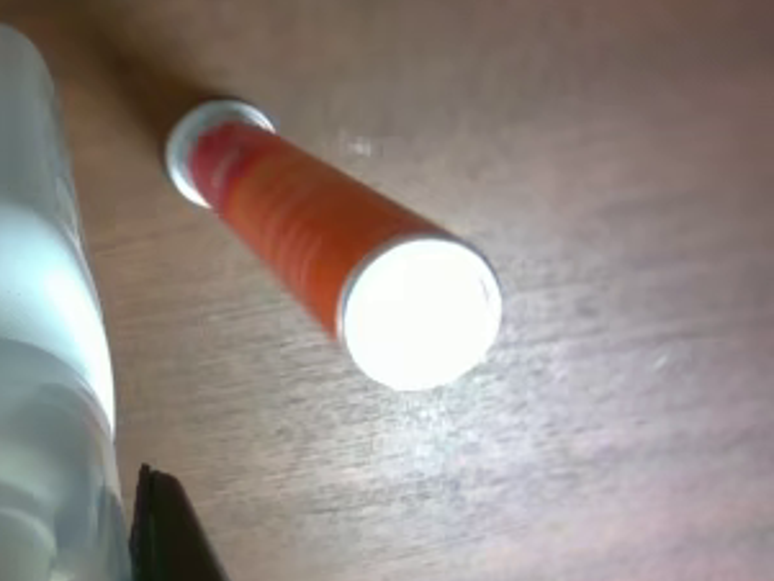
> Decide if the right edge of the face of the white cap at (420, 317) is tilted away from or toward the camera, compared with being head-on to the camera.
away
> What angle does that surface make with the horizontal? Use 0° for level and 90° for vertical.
1°
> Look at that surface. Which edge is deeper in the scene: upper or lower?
lower
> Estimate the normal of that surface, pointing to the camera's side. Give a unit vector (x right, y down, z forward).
(0.38, 0.36, -0.85)
